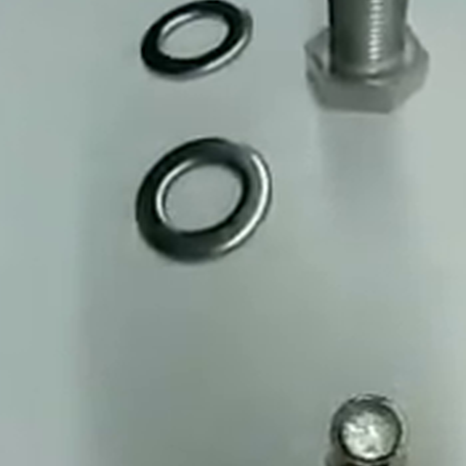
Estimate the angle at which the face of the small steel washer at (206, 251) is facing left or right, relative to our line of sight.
left by 15 deg
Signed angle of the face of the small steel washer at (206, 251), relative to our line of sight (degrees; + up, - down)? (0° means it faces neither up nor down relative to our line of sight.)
24
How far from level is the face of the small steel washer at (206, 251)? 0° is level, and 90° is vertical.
1 deg
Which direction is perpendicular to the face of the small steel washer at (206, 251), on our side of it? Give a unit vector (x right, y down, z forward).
(-0.18, -0.43, -0.88)
